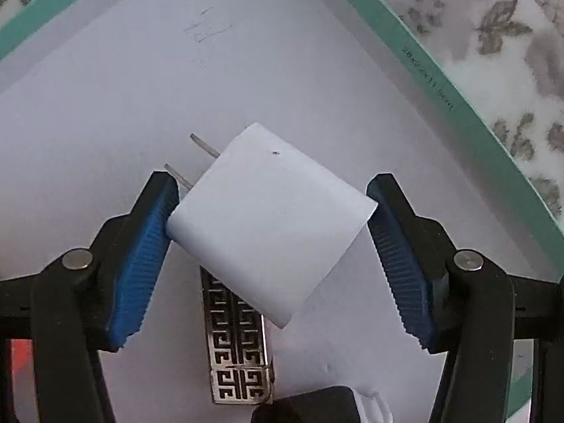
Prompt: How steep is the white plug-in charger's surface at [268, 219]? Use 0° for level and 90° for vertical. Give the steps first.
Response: Normal (right, down, forward): (-0.06, -0.19, -0.98)
Up: (-0.04, -0.01, -1.00)
Result: 11 degrees

